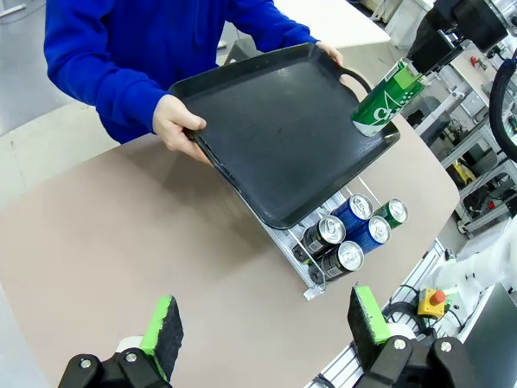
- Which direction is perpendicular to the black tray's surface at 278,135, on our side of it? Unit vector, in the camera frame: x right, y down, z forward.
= x=0.30, y=-0.43, z=-0.85
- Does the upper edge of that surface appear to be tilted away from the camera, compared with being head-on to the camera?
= yes
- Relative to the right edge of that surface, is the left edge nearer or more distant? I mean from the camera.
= nearer
